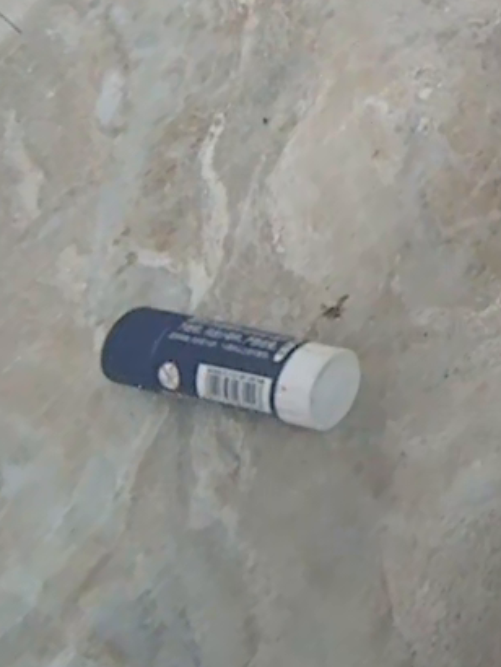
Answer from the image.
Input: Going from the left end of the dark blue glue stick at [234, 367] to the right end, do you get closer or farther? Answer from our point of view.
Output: Closer
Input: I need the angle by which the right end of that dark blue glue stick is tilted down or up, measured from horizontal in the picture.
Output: 13° down
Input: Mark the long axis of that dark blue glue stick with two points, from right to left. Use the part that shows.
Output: [356, 395] and [105, 338]
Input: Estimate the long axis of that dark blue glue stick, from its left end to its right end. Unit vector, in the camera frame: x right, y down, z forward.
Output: (0.73, 0.22, -0.65)
